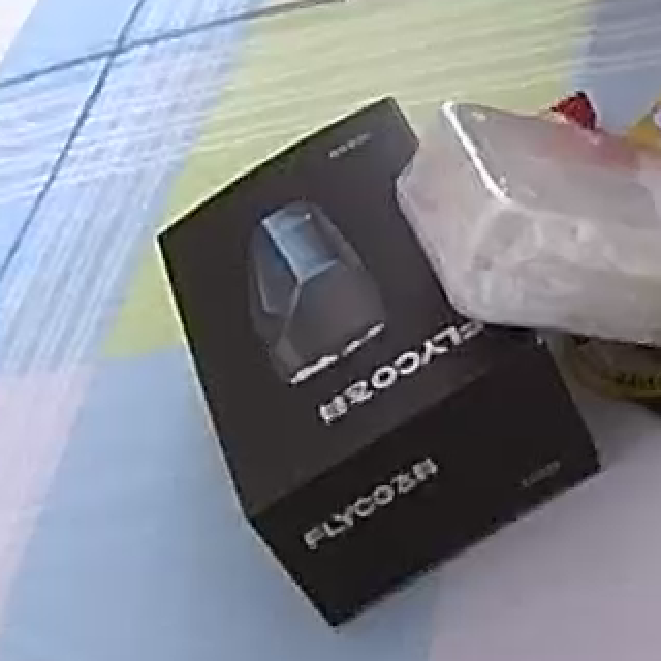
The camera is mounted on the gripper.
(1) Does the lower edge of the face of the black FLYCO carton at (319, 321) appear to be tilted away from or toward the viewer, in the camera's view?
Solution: toward
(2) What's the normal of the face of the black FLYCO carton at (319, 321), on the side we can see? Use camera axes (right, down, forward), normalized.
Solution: x=-0.44, y=-0.66, z=-0.61
